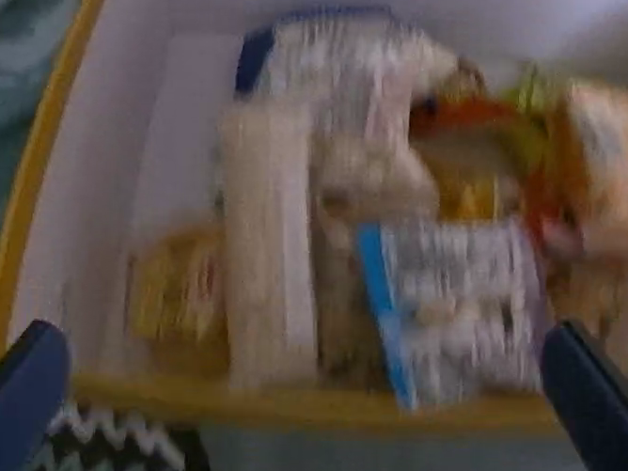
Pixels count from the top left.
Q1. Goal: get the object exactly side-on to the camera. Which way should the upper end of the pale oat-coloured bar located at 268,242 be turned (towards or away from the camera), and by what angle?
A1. turn it towards the camera by 8 degrees

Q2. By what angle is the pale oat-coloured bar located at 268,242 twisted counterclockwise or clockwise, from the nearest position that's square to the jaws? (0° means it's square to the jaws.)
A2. counterclockwise by 3 degrees

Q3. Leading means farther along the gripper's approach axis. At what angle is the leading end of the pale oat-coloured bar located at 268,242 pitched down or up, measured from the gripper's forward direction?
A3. up by 59 degrees

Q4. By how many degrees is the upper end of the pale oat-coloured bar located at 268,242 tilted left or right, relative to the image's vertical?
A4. left by 2 degrees

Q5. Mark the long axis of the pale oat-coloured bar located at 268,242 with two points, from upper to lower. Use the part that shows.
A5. 263,97 and 273,387

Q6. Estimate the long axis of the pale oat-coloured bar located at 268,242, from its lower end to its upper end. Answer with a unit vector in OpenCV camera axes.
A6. x=-0.05, y=-0.99, z=0.13

